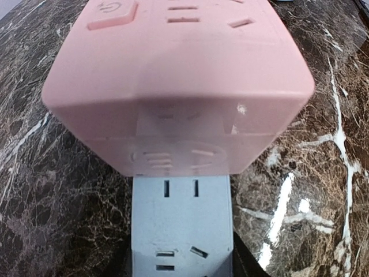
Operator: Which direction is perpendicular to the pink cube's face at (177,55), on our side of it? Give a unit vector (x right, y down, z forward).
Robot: x=0.00, y=-0.35, z=-0.94
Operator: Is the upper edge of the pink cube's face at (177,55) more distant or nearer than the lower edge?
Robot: More distant.
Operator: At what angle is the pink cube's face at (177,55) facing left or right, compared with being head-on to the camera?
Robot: Left by 3 deg.
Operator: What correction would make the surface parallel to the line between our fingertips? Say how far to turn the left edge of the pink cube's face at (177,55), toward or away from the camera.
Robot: 0 deg.
